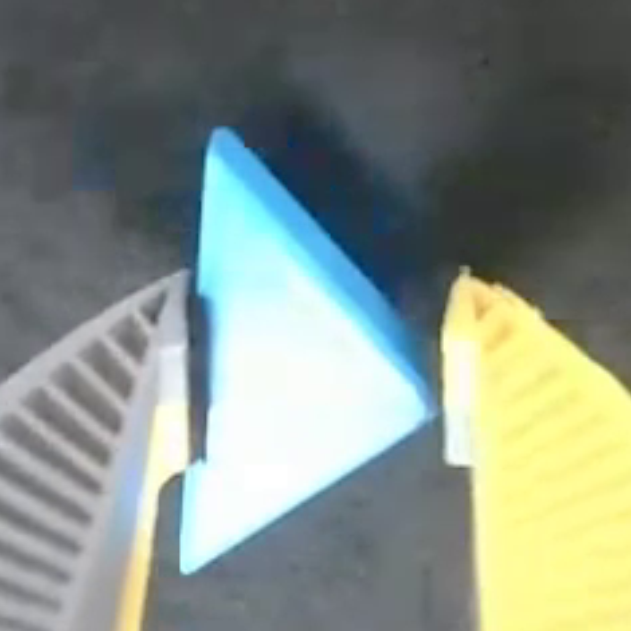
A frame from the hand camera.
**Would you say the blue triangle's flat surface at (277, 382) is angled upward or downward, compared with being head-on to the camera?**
Downward

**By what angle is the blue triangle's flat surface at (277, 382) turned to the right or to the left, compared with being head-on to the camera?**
To the left by 18 degrees

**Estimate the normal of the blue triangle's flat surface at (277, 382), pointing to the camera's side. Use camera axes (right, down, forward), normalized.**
[-0.24, 0.43, -0.87]

